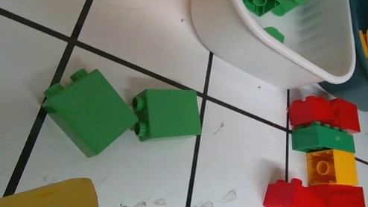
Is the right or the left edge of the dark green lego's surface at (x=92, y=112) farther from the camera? Right
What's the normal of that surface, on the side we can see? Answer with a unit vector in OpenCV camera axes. [0.50, -0.24, -0.83]
